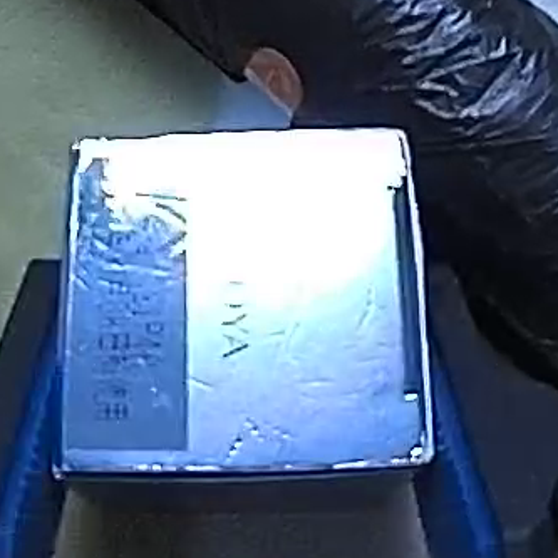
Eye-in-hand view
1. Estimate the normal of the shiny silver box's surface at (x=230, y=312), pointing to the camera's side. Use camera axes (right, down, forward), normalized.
[-0.02, -0.29, -0.96]
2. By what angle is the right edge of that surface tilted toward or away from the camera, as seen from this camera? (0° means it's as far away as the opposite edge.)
Toward by 4 deg.
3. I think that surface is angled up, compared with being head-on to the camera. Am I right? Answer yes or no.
Yes.
